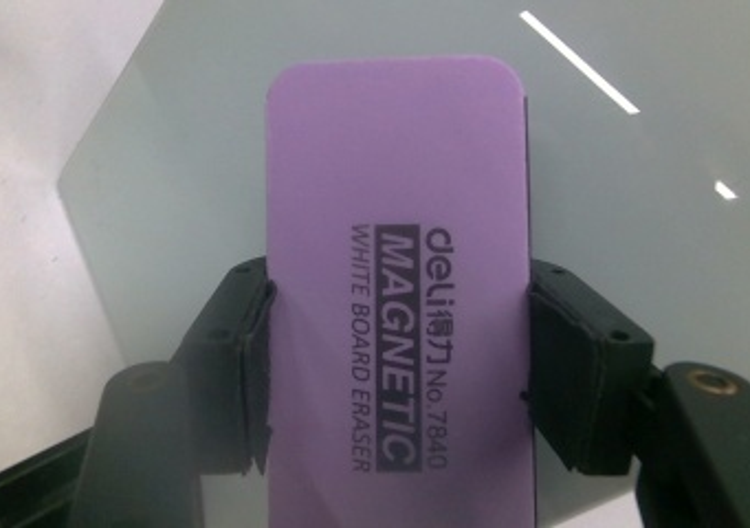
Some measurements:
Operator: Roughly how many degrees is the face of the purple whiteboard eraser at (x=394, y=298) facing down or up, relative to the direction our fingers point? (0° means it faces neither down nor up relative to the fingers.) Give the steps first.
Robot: Normal (right, down, forward): [-0.06, -0.03, -1.00]
Fingers: [-0.05, -0.31, 0.95]
Result: 20° up
